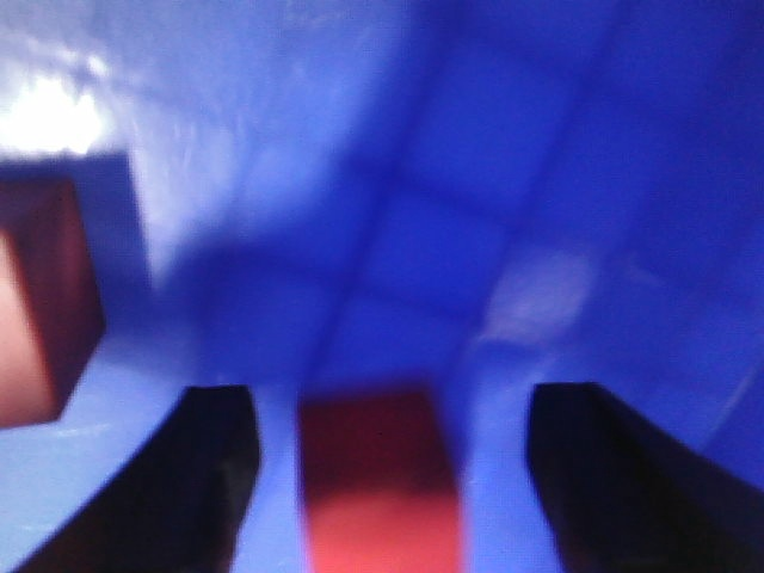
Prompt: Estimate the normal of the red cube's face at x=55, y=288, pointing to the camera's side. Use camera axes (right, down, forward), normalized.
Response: (0.98, -0.12, 0.14)

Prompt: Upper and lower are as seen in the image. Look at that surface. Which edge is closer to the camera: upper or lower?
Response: lower

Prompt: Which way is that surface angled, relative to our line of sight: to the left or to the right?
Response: right

